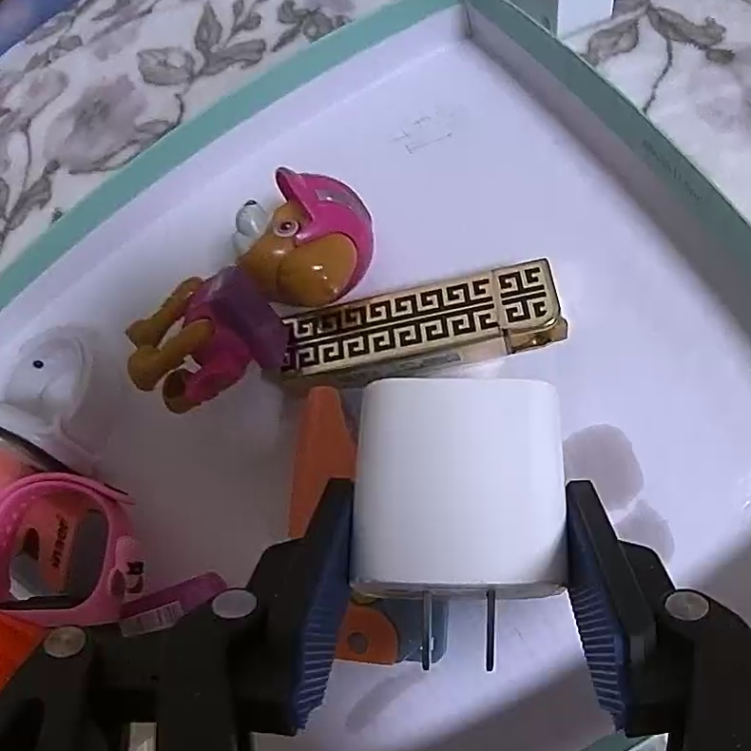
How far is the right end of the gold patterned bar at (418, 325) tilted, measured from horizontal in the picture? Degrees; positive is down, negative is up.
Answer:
-14
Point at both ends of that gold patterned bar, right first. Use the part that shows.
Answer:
(560, 290) and (276, 362)
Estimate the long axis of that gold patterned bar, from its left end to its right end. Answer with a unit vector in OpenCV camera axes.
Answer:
[0.95, -0.23, -0.22]
